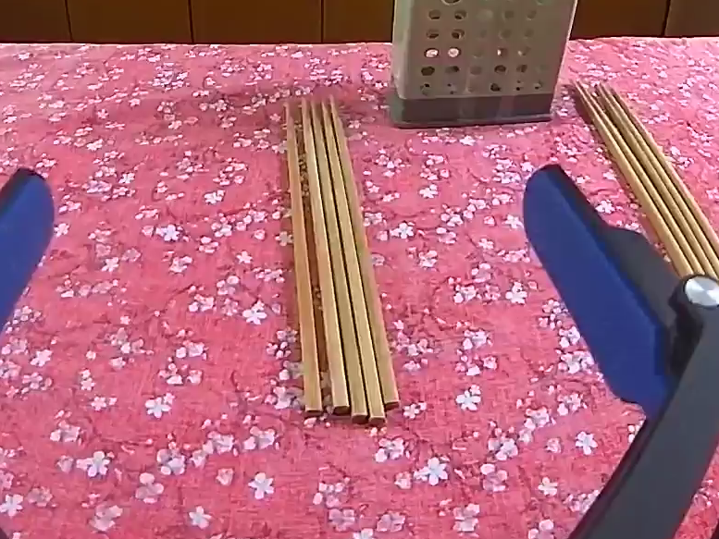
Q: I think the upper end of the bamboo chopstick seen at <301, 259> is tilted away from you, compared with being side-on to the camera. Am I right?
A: yes
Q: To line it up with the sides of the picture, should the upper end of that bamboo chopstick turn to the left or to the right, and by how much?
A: turn it 5° right
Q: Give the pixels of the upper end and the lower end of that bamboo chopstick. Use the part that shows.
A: <288, 103> and <314, 413>
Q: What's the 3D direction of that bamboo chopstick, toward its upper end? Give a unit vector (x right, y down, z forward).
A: [-0.14, -0.73, 0.67]
